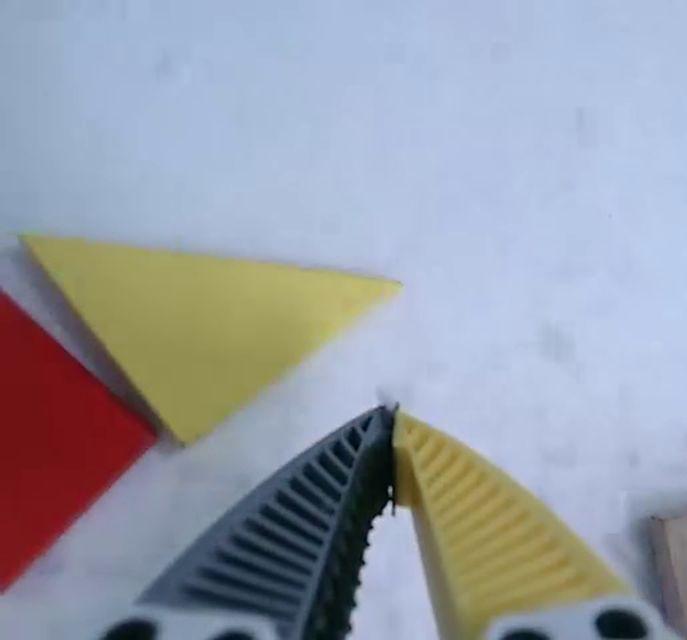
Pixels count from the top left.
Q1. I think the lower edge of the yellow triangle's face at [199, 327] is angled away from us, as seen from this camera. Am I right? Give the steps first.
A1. Normal (right, down, forward): x=0.04, y=-0.20, z=-0.98
Result: no

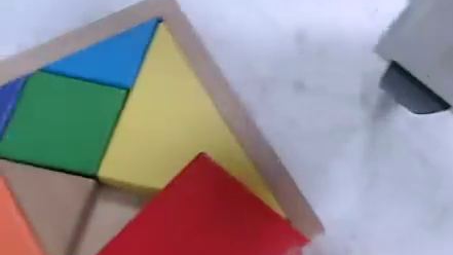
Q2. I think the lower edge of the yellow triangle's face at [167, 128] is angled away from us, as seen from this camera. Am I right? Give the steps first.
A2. Normal (right, down, forward): x=-0.01, y=-0.43, z=-0.90
Result: no

